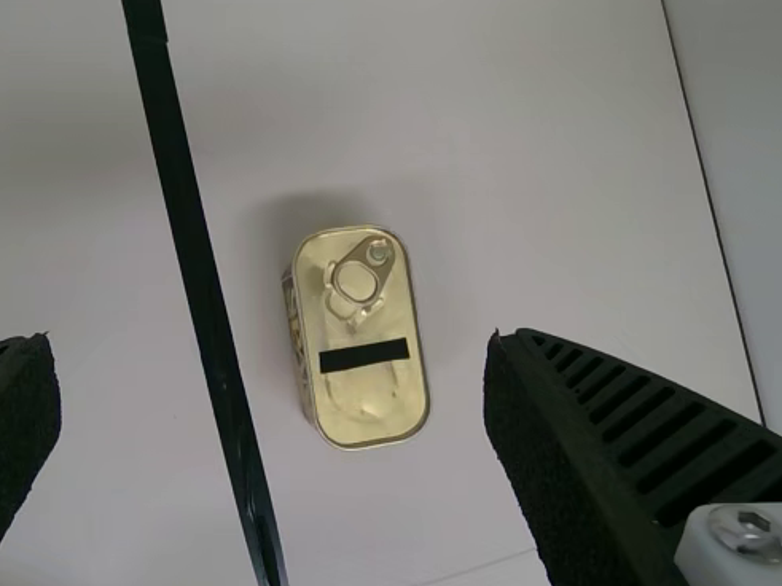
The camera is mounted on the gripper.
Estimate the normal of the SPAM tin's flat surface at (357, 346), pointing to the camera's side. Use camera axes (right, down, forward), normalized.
[0.29, -0.10, -0.95]
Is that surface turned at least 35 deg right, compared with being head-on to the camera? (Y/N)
N
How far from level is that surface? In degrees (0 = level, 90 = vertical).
1 deg.
